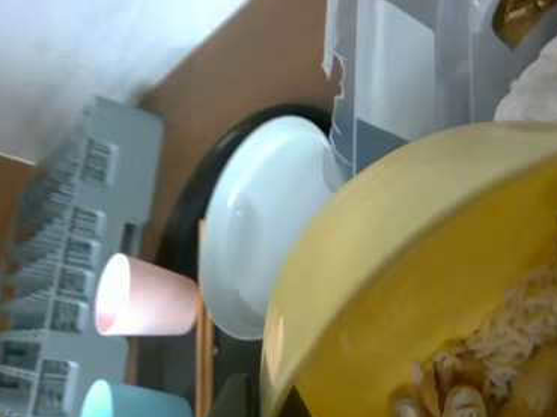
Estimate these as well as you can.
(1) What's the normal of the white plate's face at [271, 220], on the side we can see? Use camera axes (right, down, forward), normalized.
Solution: [-0.77, -0.24, -0.59]
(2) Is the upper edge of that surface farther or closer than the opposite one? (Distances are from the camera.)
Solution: Farther
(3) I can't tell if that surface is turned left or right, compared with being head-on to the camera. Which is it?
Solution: Left
